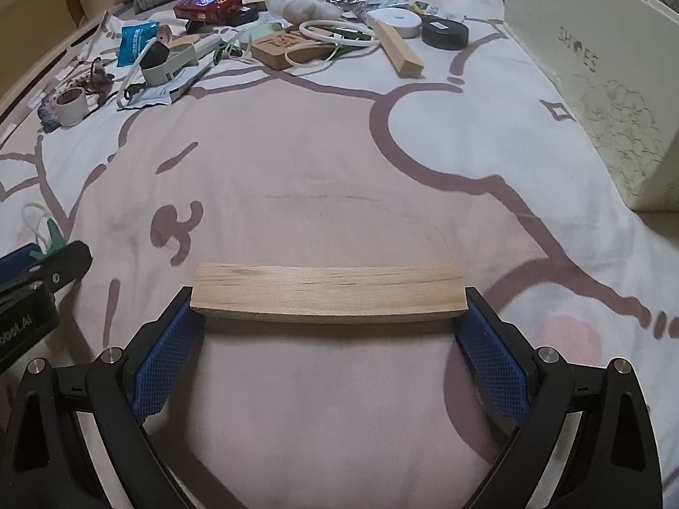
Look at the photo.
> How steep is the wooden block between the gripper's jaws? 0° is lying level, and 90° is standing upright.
5 deg
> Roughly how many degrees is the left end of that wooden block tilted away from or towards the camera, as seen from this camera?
away from the camera by 2 deg
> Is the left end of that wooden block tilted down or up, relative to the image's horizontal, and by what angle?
up by 2 deg
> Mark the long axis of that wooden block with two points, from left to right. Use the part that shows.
(191,286) and (466,294)
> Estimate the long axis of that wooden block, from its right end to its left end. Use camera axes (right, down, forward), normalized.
(-1.00, -0.02, 0.00)
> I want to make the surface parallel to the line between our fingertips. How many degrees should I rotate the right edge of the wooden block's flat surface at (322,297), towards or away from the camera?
turn it away from the camera by 1 deg
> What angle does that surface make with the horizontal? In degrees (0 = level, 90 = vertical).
5 deg
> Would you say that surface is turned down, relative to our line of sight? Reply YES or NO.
NO
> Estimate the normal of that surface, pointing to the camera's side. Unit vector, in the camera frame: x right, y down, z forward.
(0.01, -0.46, -0.89)
